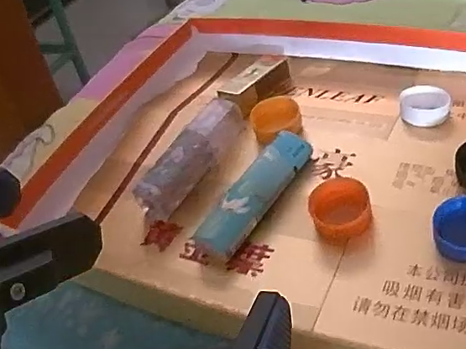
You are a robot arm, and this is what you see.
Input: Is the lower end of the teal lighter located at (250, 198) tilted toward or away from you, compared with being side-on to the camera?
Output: Toward
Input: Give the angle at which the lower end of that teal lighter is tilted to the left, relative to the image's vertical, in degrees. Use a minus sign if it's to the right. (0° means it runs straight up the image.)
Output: 39
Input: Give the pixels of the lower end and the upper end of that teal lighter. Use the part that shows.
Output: (200, 261) and (302, 136)
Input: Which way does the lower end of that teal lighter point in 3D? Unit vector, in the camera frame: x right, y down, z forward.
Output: x=-0.60, y=0.68, z=-0.41
